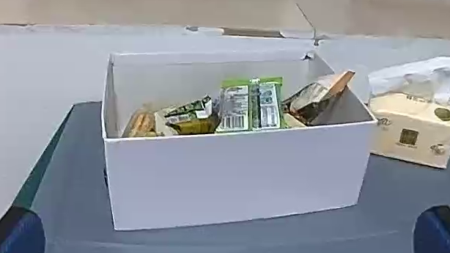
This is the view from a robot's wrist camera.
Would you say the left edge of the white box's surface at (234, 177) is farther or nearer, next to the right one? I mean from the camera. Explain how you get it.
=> Normal (right, down, forward): [0.20, 0.54, -0.82]
Result: nearer
